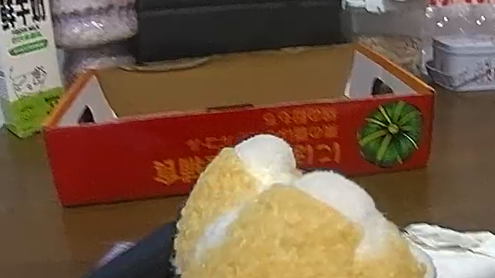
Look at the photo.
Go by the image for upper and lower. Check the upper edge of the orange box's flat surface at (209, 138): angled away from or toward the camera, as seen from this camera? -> toward
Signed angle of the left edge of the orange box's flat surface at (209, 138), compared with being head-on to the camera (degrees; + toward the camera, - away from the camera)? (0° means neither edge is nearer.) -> 2
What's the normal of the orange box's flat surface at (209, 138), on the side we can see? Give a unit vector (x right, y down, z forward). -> [0.10, 0.37, -0.92]
